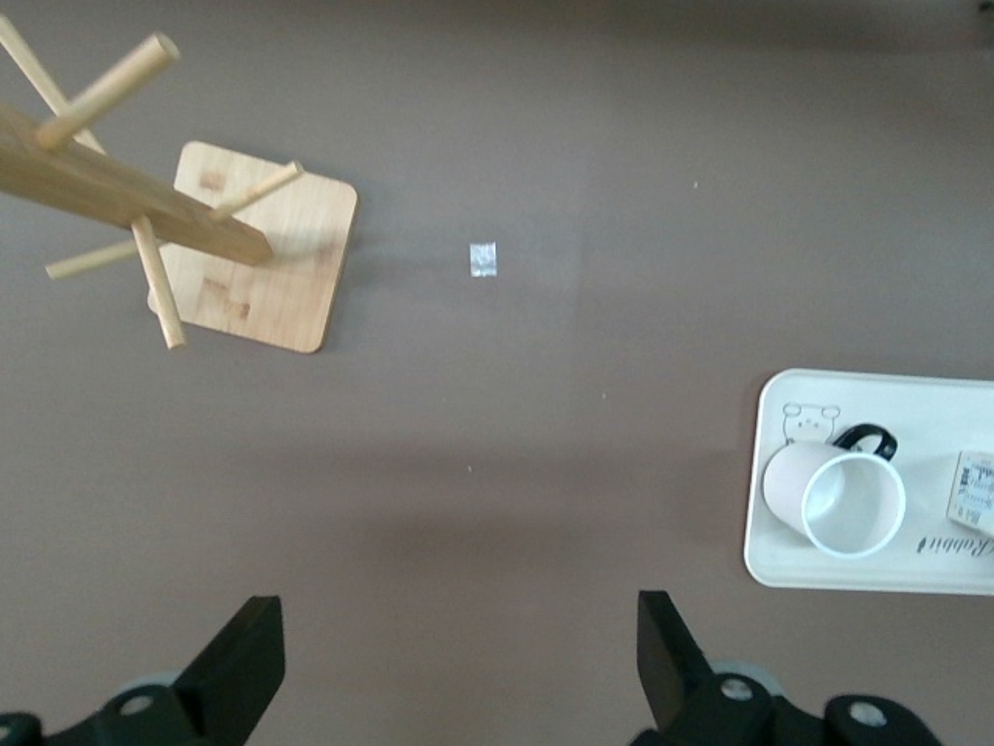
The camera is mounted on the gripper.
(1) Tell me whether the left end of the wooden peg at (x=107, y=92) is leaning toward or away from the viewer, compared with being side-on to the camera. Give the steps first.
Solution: Ends: left (x=40, y=145); right (x=171, y=42)
Axis, right to left (right, down, forward): [-0.87, 0.38, 0.32]
Result: away from the viewer
